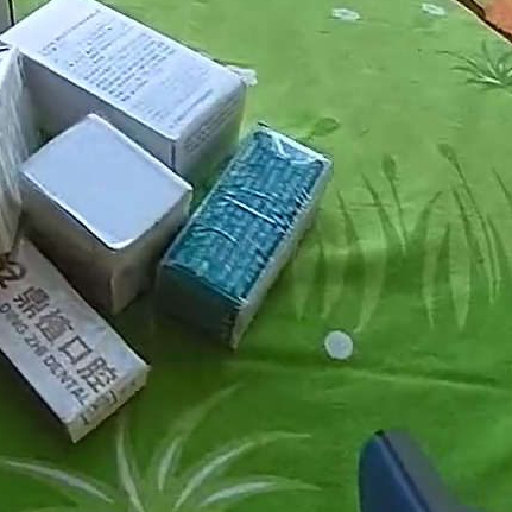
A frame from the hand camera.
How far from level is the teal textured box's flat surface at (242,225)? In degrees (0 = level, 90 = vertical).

2 degrees

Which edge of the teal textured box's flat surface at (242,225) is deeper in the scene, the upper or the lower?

upper

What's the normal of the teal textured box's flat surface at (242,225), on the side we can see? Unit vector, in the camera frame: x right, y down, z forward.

x=0.19, y=-0.54, z=-0.82

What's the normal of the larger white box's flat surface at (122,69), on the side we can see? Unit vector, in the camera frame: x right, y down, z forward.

x=0.15, y=-0.55, z=-0.82

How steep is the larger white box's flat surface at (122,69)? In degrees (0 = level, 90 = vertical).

3 degrees

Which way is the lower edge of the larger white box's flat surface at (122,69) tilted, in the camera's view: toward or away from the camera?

toward

